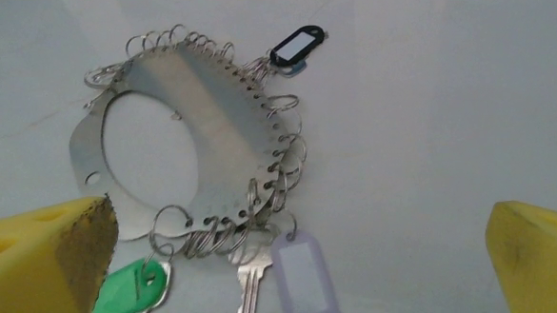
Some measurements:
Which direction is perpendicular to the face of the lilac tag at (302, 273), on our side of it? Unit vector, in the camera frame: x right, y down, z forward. (-0.18, -0.56, -0.81)
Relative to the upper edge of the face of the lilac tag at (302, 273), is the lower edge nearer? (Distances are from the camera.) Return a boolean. true
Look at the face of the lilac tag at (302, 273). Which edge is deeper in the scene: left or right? the left edge
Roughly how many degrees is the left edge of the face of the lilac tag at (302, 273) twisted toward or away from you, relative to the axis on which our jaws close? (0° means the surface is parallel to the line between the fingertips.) 8° away from me
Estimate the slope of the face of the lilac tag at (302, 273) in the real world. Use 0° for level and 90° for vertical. 0°
